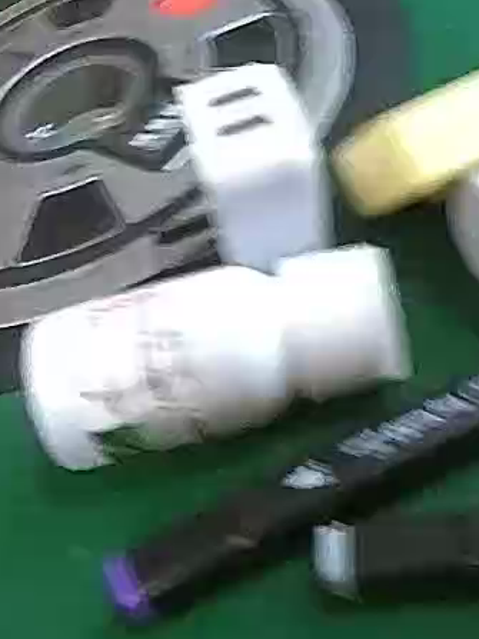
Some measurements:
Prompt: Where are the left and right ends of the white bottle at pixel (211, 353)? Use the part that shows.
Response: (27, 408) and (399, 303)

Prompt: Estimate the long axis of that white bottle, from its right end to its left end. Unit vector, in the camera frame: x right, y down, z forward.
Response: (-0.97, 0.25, -0.01)

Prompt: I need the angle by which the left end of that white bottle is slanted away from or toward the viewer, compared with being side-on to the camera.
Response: 2° away

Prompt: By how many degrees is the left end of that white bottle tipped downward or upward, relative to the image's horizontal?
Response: 16° down

